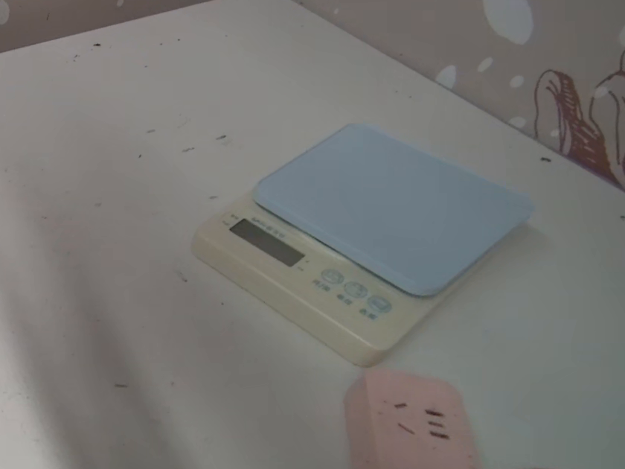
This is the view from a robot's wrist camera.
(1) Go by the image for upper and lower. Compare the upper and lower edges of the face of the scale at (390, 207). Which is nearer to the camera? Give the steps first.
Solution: Normal (right, down, forward): (0.36, -0.70, -0.61)
Result: lower
